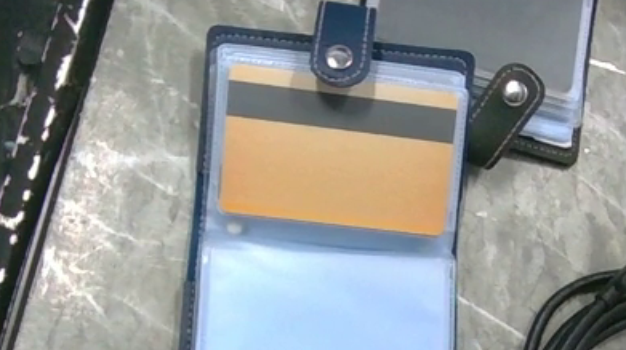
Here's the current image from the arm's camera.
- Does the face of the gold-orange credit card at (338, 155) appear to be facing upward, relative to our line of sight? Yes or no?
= yes
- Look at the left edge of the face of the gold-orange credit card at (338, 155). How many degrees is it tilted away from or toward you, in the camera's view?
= toward by 2°
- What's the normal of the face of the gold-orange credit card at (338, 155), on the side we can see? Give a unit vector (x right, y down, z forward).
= [0.00, -0.13, -0.99]
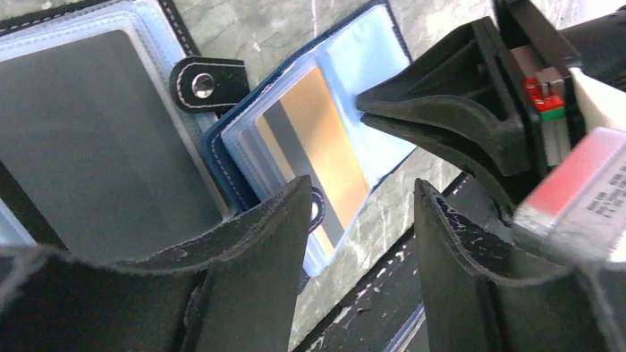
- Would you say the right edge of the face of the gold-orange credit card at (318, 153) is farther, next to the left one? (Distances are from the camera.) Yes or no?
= yes
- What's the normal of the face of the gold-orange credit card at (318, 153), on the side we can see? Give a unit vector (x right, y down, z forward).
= [0.78, 0.02, -0.62]
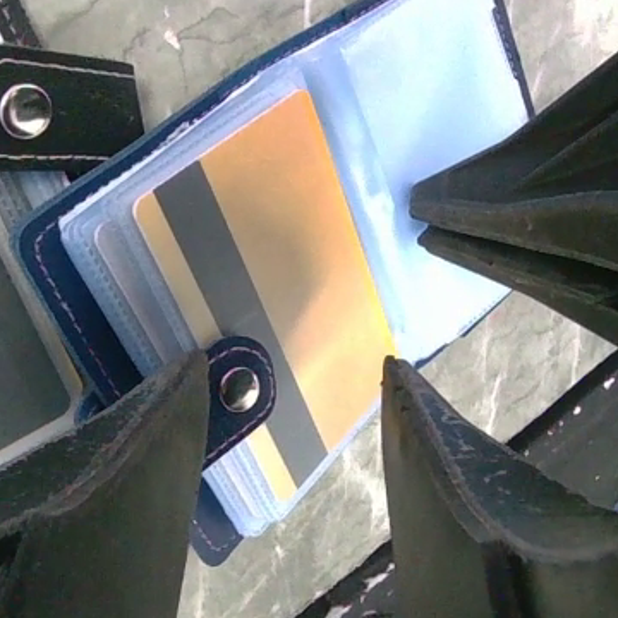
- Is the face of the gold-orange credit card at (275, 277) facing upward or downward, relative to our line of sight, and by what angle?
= down by 5°
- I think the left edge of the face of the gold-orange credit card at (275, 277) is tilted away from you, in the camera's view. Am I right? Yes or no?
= no
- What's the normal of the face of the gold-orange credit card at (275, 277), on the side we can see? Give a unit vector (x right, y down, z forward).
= [0.74, 0.09, -0.66]
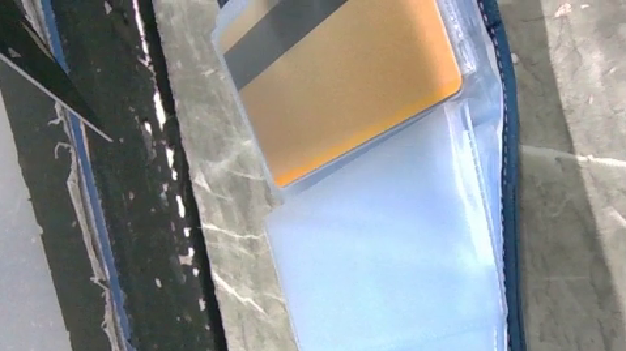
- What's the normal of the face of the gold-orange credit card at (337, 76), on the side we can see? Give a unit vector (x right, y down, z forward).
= [-0.72, 0.17, -0.68]
